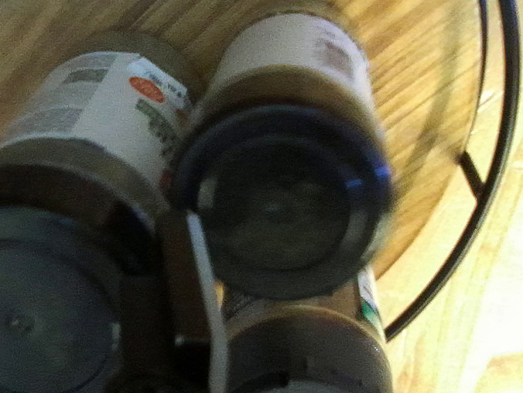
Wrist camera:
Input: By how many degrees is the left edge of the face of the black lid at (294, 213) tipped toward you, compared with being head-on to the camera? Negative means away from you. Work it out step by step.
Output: Normal (right, down, forward): (0.00, 0.35, -0.94)
Result: 2
